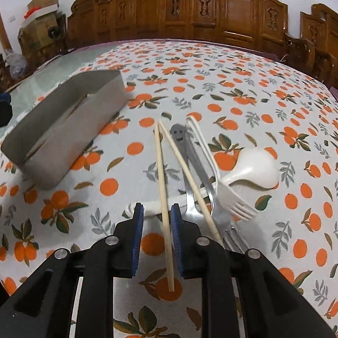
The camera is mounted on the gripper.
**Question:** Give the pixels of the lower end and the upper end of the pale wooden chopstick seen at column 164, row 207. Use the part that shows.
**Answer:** column 172, row 291 and column 155, row 122

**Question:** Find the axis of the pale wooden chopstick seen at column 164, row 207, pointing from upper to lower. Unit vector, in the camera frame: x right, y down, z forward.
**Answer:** x=0.11, y=0.82, z=-0.56

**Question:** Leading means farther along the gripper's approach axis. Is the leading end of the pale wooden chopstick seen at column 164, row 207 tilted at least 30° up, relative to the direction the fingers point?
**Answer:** Yes.

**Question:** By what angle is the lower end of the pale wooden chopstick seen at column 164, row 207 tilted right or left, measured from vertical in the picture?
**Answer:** 6° right.

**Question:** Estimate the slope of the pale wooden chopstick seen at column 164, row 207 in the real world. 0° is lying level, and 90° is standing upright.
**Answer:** 1°.

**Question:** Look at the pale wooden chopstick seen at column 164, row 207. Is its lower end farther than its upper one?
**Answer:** No.

